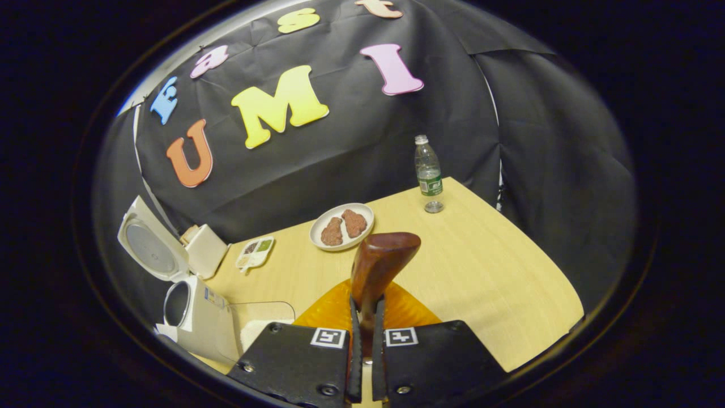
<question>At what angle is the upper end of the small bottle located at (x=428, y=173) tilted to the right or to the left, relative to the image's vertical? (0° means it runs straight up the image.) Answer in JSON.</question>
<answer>{"direction": "left", "degrees": 13}</answer>
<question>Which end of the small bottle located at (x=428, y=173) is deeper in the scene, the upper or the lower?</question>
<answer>Lower.</answer>
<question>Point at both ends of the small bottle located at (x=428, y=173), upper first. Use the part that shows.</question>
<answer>(x=418, y=135) and (x=435, y=212)</answer>
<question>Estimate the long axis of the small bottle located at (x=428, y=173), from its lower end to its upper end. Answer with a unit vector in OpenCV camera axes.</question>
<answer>[-0.29, -0.89, -0.34]</answer>
